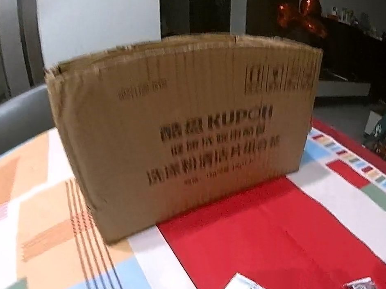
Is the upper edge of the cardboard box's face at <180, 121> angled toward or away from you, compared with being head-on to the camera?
toward me
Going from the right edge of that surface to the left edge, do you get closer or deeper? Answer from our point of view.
closer
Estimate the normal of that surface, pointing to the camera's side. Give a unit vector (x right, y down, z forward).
x=0.44, y=0.42, z=-0.80
